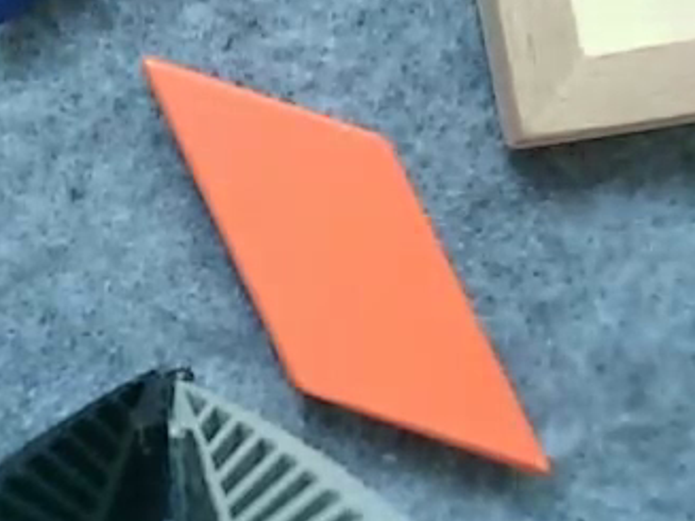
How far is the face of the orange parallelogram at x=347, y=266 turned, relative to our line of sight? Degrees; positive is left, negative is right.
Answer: -5
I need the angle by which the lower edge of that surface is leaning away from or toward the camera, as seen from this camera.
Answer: toward the camera by 2 degrees
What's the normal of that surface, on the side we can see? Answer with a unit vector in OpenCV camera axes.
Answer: [0.09, -0.04, -0.99]
